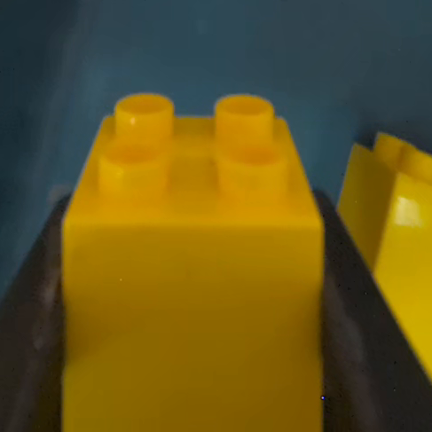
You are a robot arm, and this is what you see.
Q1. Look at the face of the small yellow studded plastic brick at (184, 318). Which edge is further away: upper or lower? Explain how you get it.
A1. Normal (right, down, forward): x=0.03, y=0.50, z=-0.87
Result: Lower

